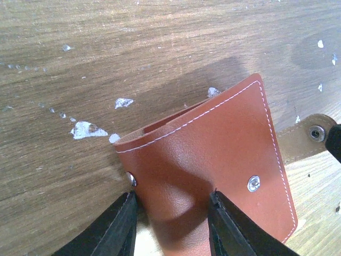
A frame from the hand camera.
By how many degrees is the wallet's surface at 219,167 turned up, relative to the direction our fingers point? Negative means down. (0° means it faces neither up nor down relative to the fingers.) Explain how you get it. Normal (right, down, forward): (0.44, 0.11, -0.89)
Fingers: (0.00, -0.42, 0.91)
Result: 17
